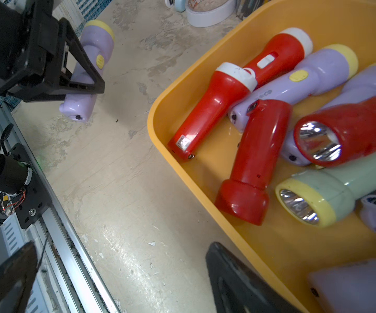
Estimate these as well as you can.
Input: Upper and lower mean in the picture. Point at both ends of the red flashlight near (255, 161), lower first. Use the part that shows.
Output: (237, 217) and (274, 99)
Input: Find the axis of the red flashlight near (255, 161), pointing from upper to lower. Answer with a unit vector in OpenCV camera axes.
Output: [-0.32, 0.94, -0.16]
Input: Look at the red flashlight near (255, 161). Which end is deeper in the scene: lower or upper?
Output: Upper.
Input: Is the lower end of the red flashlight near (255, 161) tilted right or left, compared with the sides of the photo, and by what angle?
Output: 17 deg left.
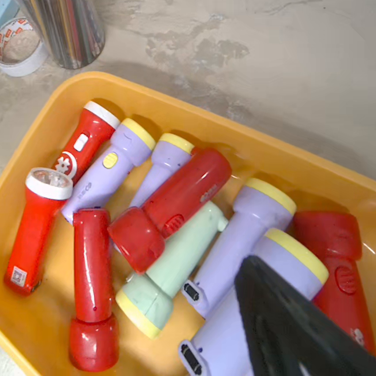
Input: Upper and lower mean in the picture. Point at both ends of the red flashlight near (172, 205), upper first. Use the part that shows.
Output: (220, 153) and (124, 257)
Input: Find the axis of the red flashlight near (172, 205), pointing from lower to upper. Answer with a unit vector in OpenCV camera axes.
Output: [0.66, -0.67, 0.34]
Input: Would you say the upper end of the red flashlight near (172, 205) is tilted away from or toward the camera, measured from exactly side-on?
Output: Away.
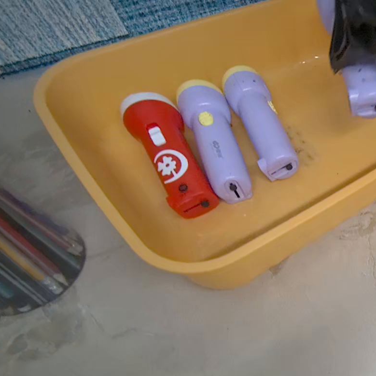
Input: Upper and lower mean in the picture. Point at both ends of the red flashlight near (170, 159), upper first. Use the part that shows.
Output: (136, 93) and (200, 215)
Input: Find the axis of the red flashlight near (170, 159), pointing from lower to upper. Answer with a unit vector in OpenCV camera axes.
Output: [-0.31, -0.76, 0.57]
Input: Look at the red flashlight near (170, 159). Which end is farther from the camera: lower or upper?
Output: Upper.
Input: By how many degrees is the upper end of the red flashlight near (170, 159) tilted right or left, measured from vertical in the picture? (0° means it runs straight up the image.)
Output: 28 deg left.
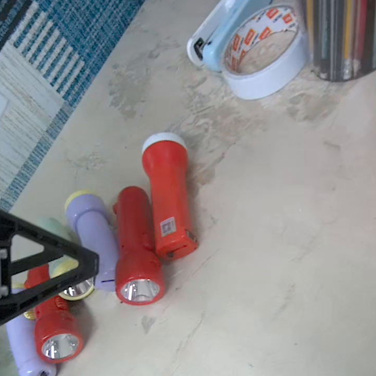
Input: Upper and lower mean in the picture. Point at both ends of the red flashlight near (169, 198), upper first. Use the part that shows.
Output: (163, 132) and (175, 258)
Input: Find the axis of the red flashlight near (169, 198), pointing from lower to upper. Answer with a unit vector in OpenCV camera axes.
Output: [-0.10, -0.80, 0.59]
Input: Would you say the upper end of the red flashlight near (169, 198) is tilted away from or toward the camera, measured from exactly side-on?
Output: Away.
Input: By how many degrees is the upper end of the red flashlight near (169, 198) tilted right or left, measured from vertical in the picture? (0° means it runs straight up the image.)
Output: 6 deg left.
